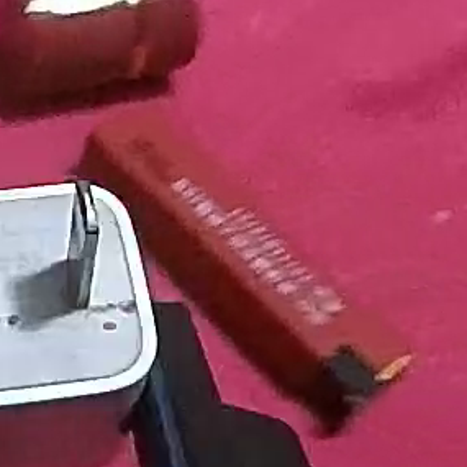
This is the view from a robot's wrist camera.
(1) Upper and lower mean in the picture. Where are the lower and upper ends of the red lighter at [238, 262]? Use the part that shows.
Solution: [367, 410] and [108, 114]
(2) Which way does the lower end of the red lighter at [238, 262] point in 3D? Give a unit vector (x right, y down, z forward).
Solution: (0.63, 0.70, -0.34)
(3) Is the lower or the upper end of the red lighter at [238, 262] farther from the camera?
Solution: The upper end.
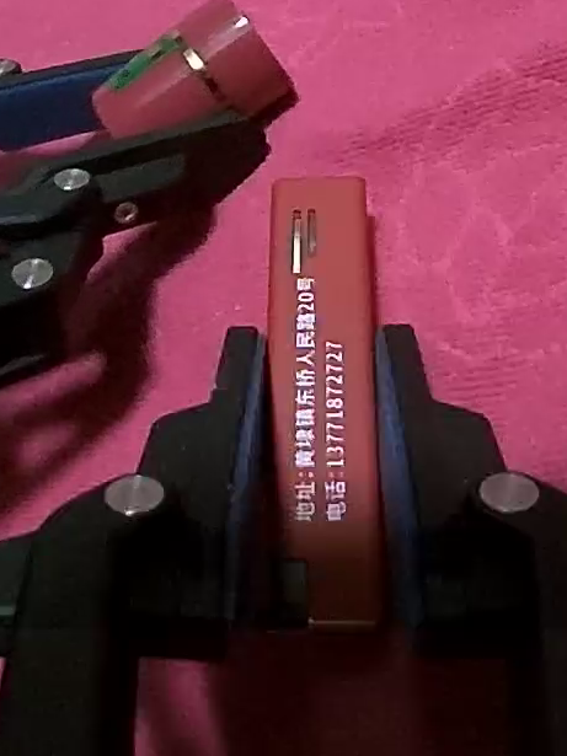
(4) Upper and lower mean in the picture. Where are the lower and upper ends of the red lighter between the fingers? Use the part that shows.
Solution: [345, 631] and [307, 177]
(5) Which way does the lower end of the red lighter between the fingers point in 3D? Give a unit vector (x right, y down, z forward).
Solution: (0.05, 0.92, -0.39)
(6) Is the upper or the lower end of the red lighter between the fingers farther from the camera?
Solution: The upper end.
